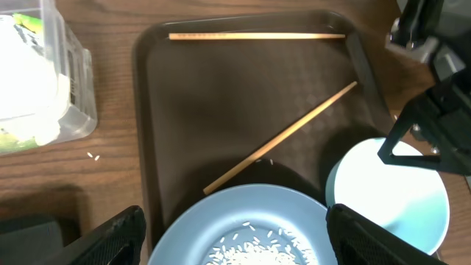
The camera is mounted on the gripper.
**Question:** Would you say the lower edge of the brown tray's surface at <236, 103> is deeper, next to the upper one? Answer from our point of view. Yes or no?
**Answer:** no

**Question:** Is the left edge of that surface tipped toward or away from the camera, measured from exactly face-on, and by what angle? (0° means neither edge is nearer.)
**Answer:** toward by 6 degrees

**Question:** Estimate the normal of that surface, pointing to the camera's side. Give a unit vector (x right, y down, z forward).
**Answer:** [0.10, -0.27, -0.96]

